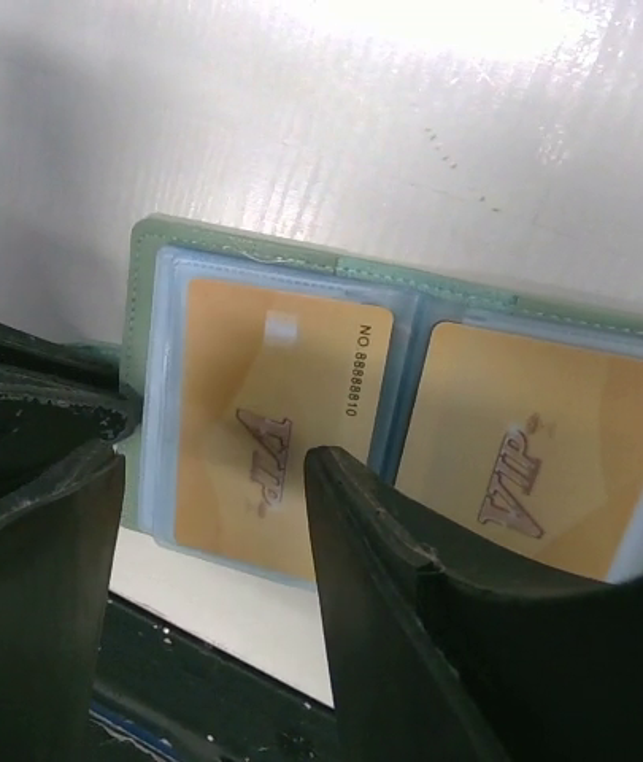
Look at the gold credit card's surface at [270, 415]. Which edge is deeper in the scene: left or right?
Left
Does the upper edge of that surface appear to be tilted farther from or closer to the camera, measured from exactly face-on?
Closer
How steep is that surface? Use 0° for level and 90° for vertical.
2 degrees
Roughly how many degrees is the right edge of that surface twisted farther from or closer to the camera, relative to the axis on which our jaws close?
21 degrees closer
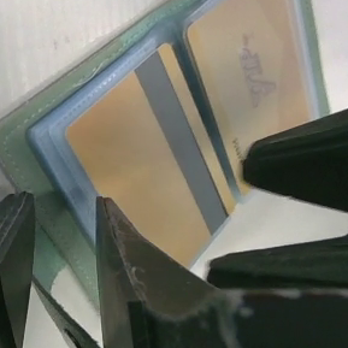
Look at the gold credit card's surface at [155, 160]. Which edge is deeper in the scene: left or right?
Right
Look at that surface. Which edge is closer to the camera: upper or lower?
Upper
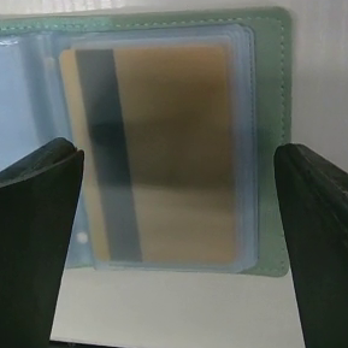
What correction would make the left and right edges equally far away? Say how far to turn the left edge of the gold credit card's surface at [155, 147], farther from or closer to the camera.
Turn it 9 degrees closer to the camera
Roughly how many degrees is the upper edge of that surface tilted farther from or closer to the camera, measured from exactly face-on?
28 degrees closer
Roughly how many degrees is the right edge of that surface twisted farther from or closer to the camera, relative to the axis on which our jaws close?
4 degrees closer
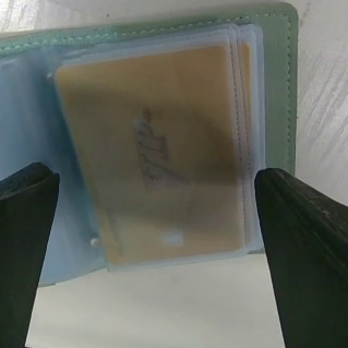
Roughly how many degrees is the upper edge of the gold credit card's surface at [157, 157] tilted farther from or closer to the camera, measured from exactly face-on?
32 degrees closer
